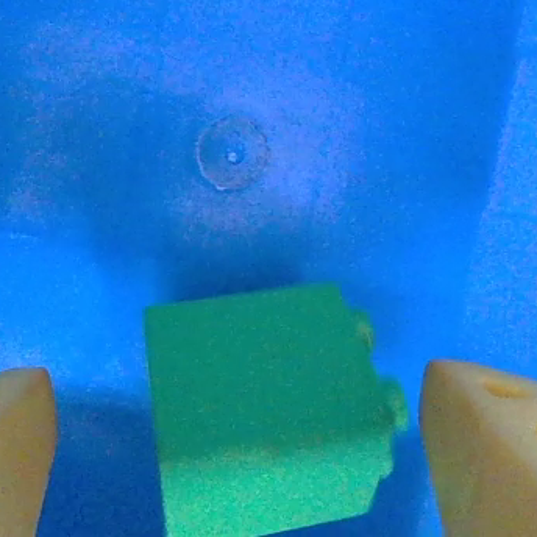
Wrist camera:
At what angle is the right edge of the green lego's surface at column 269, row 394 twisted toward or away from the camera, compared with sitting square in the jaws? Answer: away by 3°
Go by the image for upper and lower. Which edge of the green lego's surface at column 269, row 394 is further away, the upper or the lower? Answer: upper
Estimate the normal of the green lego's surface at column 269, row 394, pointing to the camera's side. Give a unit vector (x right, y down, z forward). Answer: (0.08, -0.56, -0.83)
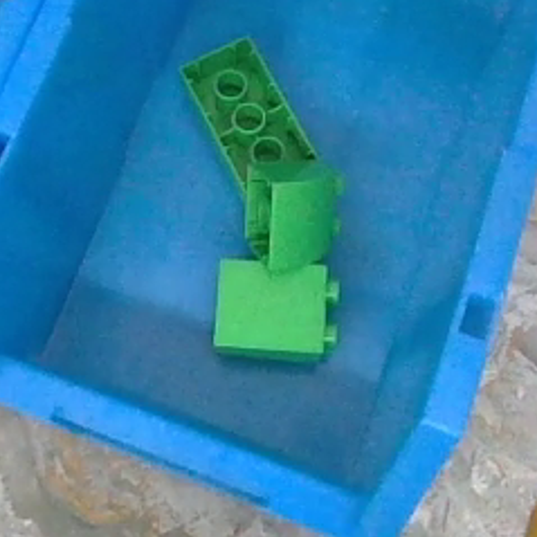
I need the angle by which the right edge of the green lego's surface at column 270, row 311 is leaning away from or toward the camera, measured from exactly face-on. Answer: away by 1°
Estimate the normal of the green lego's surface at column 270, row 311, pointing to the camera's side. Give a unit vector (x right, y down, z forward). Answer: (0.02, -0.23, -0.97)
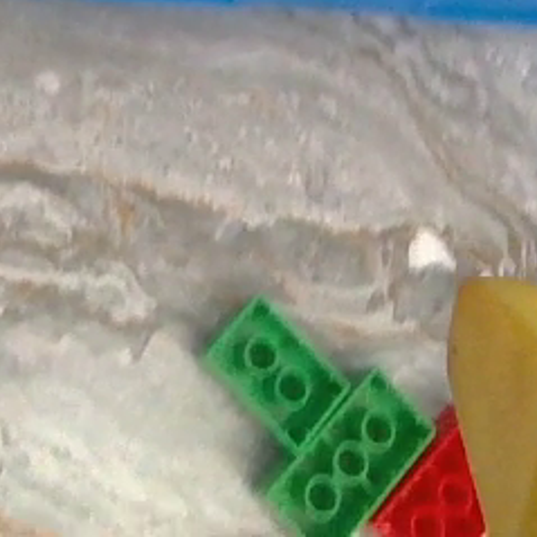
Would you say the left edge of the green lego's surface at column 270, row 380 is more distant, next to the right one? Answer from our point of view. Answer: no
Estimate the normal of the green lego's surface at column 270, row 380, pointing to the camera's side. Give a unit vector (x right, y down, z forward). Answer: (0.29, -0.12, -0.95)
